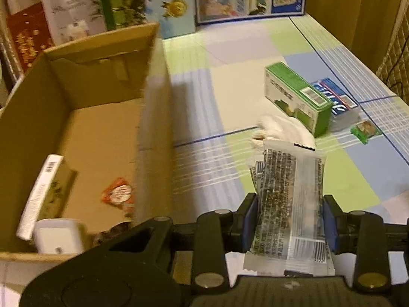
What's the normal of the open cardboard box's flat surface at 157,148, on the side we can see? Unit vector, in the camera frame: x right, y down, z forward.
x=0.99, y=-0.15, z=-0.04
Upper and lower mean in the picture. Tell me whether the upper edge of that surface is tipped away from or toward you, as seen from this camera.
Away.
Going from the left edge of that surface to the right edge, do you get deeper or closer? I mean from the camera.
Deeper.
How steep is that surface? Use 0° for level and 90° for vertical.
89 degrees.
